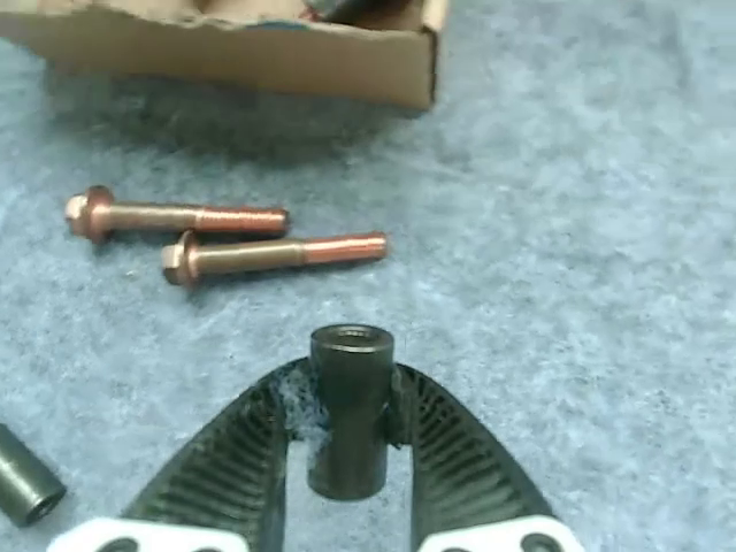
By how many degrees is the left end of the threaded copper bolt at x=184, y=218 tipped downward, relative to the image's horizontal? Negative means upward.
-3
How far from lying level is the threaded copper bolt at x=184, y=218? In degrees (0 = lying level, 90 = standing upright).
4°
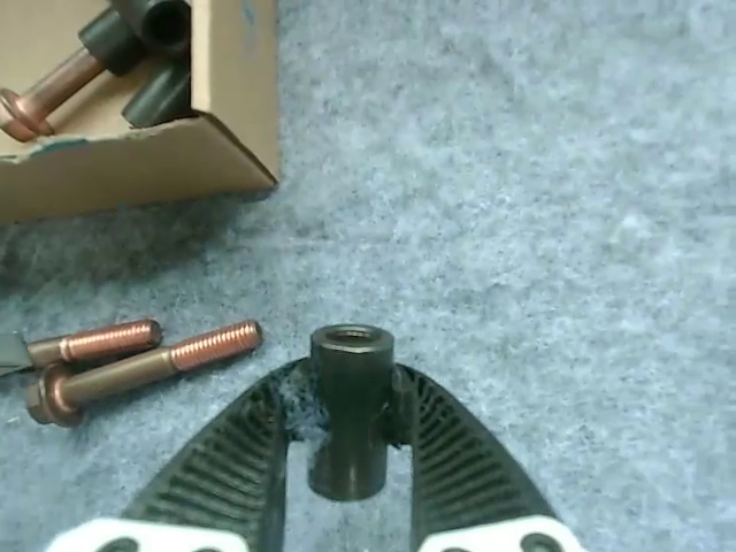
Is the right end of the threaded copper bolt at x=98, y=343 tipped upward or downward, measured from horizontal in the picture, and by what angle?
upward by 10°
